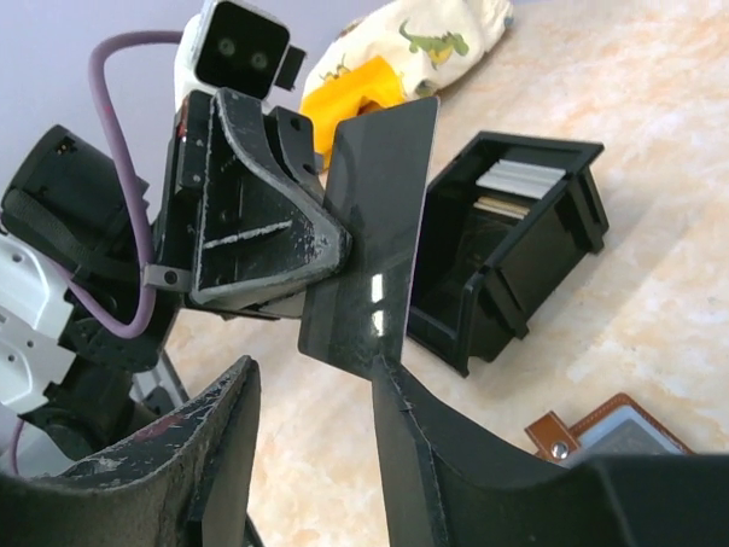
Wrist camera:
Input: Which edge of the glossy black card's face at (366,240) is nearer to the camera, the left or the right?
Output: The right edge.
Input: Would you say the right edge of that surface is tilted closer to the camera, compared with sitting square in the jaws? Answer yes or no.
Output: Yes.
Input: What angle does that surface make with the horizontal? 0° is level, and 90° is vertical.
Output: 32 degrees.
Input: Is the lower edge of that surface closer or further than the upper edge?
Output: Closer.
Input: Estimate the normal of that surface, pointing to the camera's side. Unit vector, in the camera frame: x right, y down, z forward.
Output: x=-0.78, y=-0.16, z=-0.60
